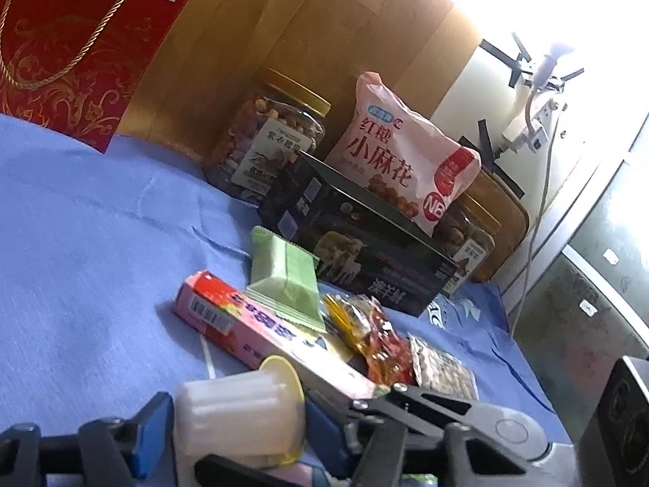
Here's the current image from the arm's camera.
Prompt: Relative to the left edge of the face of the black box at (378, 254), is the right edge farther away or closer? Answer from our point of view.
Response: Farther away

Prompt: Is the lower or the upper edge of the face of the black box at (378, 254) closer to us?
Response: Upper

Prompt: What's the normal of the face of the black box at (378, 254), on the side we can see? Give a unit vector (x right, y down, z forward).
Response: (0.33, 0.48, -0.81)

